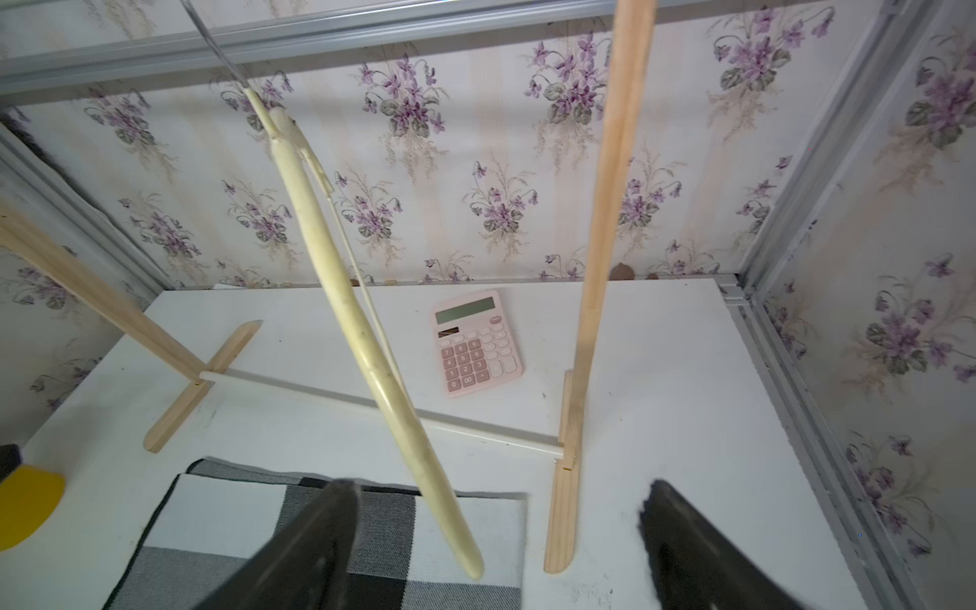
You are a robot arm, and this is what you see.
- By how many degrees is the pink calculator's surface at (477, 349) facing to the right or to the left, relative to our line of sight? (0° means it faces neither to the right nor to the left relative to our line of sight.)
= 8 degrees to the left.
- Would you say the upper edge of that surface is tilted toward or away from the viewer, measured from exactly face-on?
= Away from the viewer.
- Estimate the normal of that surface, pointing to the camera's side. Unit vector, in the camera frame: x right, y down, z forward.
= (-0.09, -0.56, -0.83)
